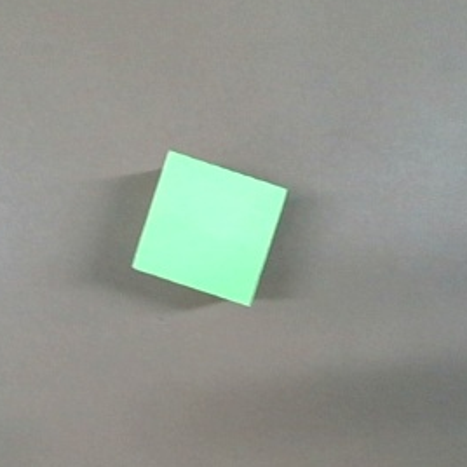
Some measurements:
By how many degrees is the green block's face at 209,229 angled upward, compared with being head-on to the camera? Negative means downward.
3

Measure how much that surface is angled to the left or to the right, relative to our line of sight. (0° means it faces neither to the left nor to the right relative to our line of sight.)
6 degrees right

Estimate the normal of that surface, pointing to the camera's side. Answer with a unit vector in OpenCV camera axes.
x=0.13, y=-0.04, z=-0.99

